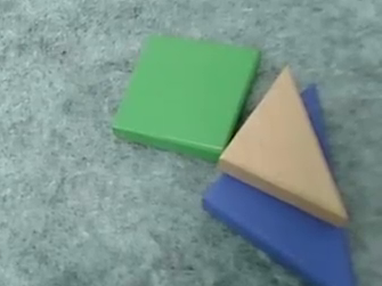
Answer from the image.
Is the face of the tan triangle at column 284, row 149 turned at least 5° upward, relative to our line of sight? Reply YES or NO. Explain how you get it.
Normal (right, down, forward): (0.01, -0.47, -0.88)
Result: YES
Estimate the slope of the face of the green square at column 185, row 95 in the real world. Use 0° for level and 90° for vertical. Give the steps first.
Normal (right, down, forward): (0.02, -0.44, -0.90)
Up: (0.00, -0.47, -0.88)
Result: 2°
